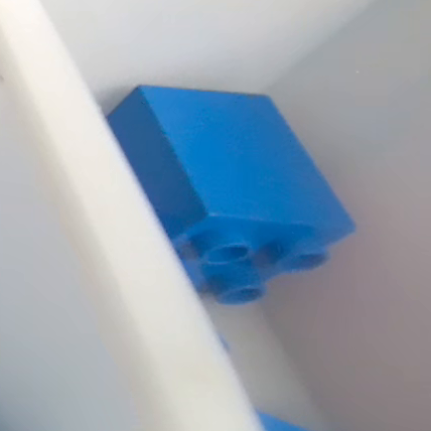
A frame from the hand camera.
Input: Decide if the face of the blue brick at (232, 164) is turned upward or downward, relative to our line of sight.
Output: up
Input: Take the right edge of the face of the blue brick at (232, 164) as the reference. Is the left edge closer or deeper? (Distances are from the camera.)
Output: closer
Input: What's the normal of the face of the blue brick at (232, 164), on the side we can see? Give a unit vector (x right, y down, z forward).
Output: x=0.61, y=-0.52, z=-0.60
